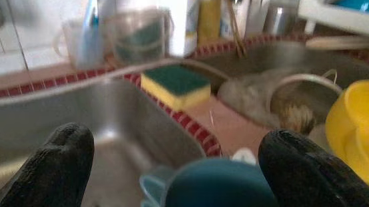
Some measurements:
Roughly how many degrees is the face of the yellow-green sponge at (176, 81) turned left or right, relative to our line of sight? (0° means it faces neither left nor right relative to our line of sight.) right by 5°
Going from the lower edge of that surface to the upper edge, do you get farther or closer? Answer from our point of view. farther
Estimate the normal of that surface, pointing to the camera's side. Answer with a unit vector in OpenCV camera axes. [0.07, -0.82, -0.57]
